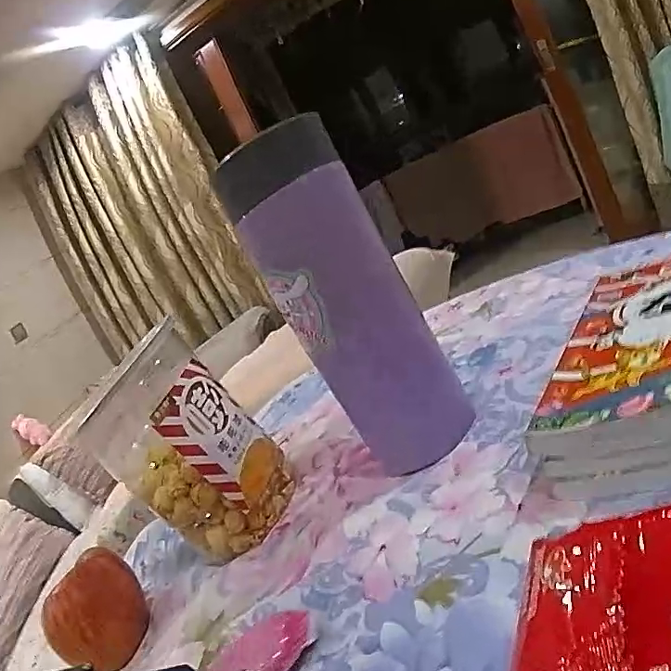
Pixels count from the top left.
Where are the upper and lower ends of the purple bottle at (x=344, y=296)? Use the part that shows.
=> (x=255, y=136) and (x=443, y=456)
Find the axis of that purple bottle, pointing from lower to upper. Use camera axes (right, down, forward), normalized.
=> [-0.54, -0.83, -0.14]
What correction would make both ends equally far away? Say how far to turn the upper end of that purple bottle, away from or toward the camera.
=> turn it away from the camera by 6 deg
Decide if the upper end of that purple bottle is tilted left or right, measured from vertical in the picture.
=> left
